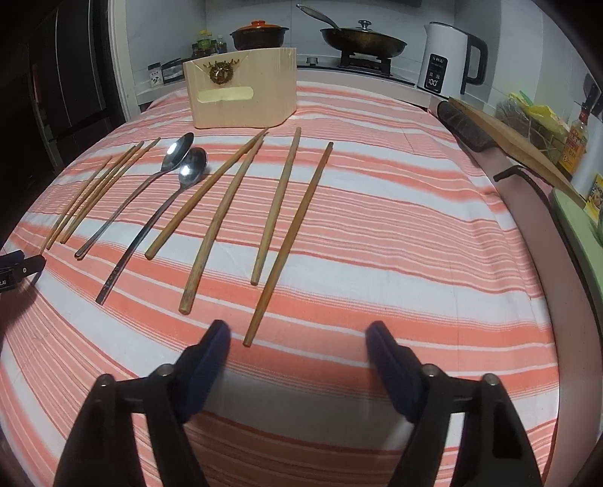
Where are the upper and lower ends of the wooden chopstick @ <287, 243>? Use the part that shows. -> <332, 142> and <245, 346>
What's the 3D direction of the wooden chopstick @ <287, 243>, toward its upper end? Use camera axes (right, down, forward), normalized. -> x=0.27, y=-0.72, z=0.64
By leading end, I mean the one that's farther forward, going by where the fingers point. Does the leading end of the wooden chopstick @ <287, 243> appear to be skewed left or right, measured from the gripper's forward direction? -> Right.
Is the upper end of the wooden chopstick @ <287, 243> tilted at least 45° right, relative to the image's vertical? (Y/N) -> N
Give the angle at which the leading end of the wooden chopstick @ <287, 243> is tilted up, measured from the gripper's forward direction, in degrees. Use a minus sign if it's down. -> 38
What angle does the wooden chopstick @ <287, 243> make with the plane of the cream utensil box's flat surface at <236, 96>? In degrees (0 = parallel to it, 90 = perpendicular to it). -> 88°.
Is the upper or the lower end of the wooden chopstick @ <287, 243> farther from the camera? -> Upper.
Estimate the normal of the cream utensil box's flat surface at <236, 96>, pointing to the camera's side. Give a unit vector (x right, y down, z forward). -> x=-0.23, y=0.73, z=-0.65
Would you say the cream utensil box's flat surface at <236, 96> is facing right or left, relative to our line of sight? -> Left.
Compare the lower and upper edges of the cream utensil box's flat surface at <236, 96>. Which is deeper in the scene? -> Lower.
